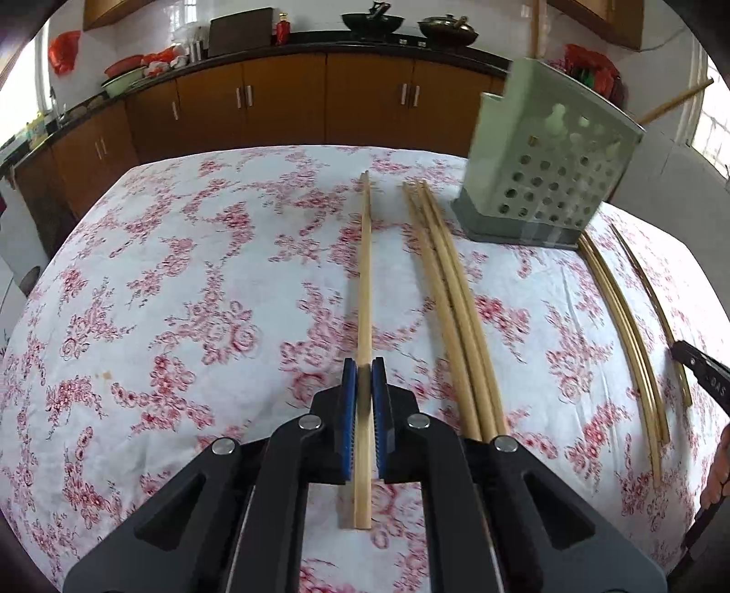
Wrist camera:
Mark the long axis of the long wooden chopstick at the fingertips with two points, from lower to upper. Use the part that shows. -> (362, 529) and (366, 171)
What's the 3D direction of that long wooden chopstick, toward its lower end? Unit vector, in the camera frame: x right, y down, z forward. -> [-0.01, 0.79, -0.61]
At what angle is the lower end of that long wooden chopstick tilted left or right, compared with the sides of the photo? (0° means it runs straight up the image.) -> left by 1 deg
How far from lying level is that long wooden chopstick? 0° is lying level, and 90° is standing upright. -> 0 deg
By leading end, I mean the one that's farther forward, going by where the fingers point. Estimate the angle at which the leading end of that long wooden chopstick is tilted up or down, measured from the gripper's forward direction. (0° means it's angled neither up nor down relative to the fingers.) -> up by 37 deg
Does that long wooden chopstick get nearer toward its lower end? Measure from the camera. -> yep
